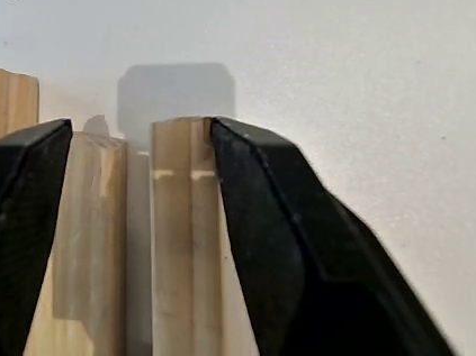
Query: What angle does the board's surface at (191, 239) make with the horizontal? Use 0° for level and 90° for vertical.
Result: 5°
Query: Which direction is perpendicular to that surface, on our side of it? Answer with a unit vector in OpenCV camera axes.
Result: (-0.05, 0.07, -1.00)
